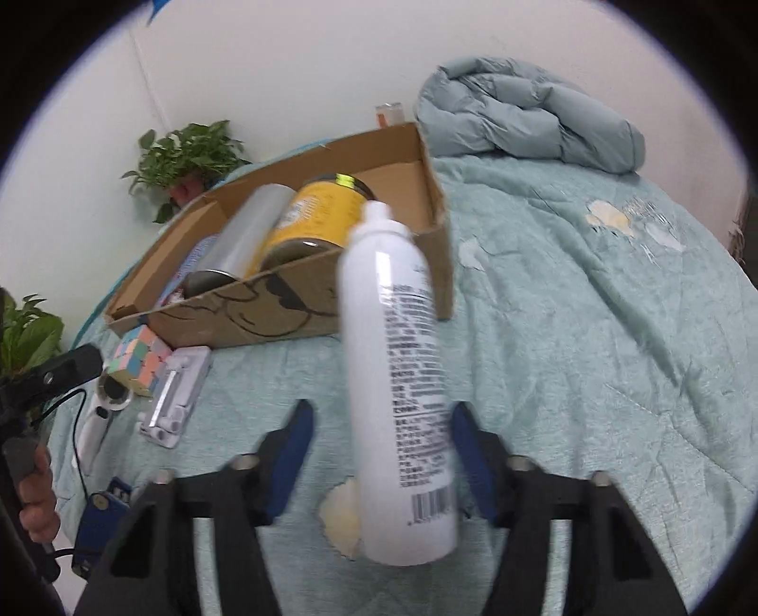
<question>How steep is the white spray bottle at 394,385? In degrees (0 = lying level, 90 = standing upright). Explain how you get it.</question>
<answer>Ends: lower 413,565; upper 374,201
Axis, upper to lower (right, down, forward): x=0.09, y=0.92, z=-0.37
Up: x=-0.23, y=-0.69, z=-0.69
Result: 24°</answer>
